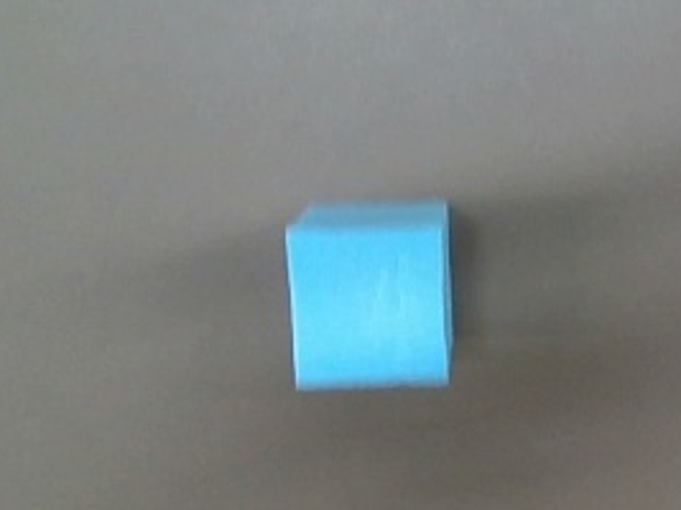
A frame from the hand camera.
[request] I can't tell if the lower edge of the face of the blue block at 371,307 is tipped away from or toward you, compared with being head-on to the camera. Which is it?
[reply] Away
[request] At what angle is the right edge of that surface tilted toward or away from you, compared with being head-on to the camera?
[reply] 3° toward
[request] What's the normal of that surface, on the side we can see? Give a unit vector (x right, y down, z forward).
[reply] (-0.08, 0.19, -0.98)
